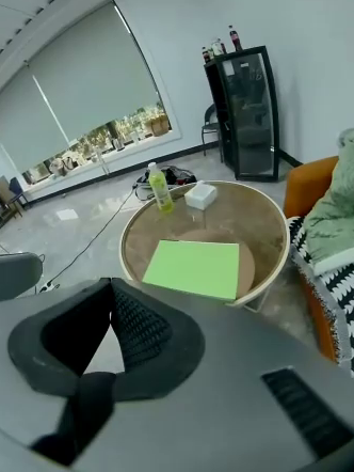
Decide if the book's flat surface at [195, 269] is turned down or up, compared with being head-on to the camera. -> up
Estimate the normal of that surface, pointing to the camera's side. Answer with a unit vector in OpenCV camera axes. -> (-0.19, -0.68, -0.71)
